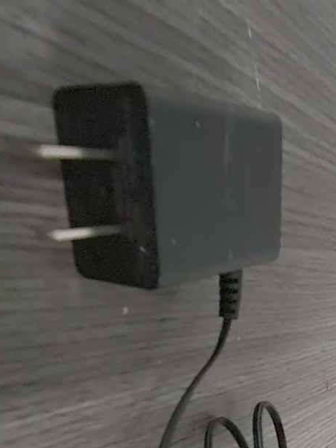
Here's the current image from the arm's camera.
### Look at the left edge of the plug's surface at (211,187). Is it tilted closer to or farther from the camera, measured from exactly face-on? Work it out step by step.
Normal (right, down, forward): [0.73, 0.02, -0.68]
Result: Closer to the camera.

